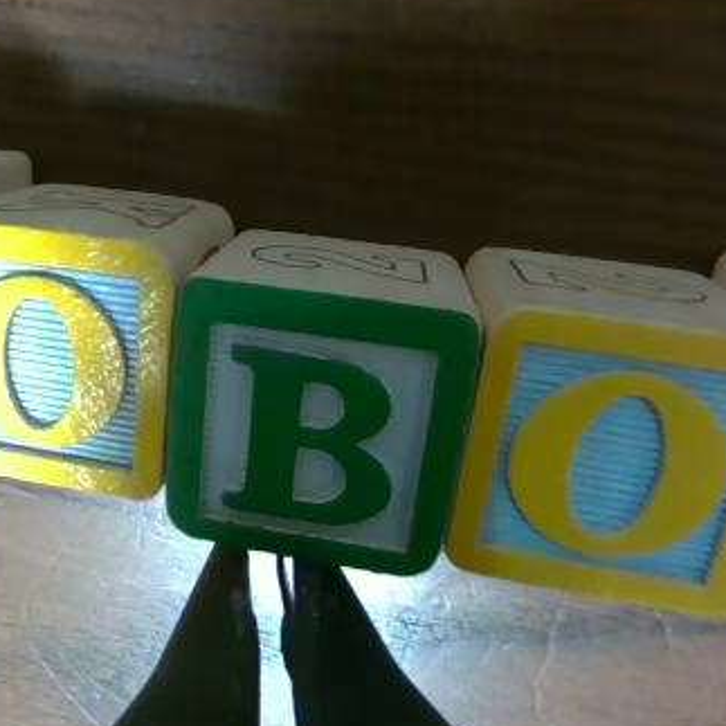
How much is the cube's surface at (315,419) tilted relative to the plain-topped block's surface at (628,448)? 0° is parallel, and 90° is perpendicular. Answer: 1 degree
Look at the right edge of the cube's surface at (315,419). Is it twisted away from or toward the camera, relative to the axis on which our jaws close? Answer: toward
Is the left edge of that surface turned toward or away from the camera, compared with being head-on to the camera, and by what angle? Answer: 5 degrees away
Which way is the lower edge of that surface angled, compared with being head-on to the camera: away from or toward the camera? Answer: away
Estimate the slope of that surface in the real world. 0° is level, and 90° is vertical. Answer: 2 degrees
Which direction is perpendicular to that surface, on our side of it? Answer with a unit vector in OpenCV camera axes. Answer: [-0.02, 0.32, -0.95]
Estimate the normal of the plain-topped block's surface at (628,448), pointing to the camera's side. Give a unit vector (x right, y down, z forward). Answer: [-0.03, 0.34, -0.94]
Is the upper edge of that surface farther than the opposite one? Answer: no
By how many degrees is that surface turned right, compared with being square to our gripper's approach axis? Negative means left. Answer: -9
